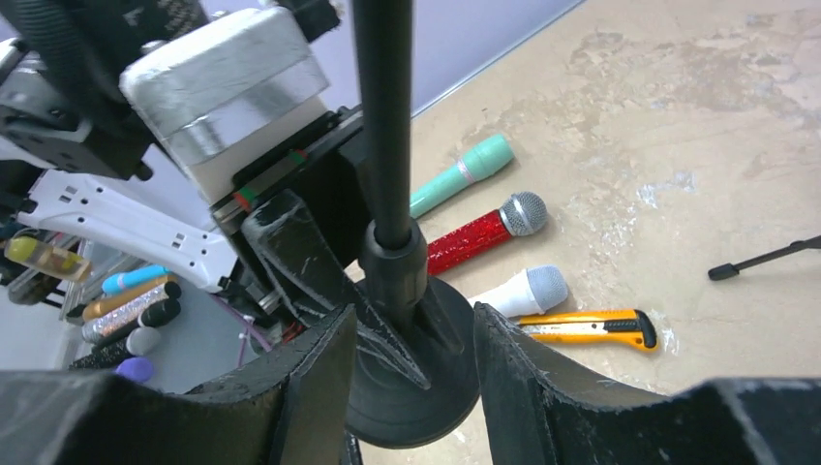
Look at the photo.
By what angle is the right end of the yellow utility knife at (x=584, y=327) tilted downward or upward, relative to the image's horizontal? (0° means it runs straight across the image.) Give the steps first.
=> Ends: right (x=656, y=326); left (x=518, y=328)
Result: 1° up.
